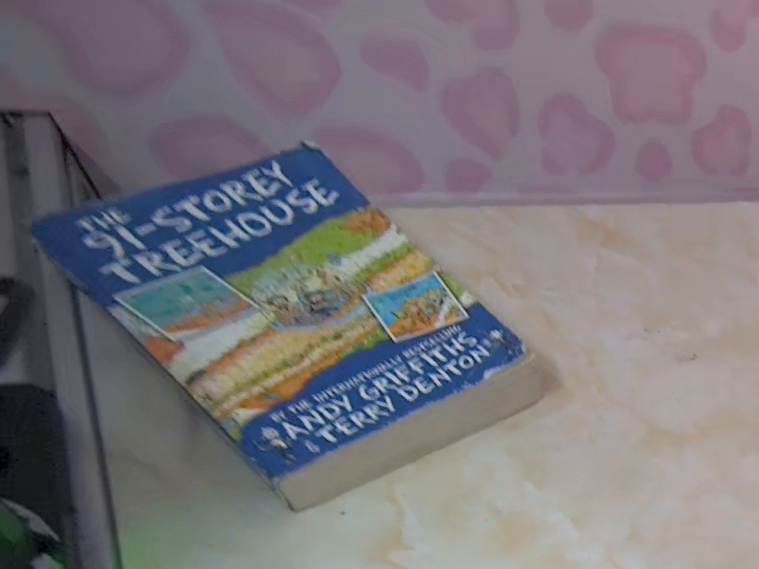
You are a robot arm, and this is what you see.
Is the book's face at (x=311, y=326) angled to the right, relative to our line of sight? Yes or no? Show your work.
Normal (right, down, forward): (-0.22, -0.75, -0.62)
Result: no
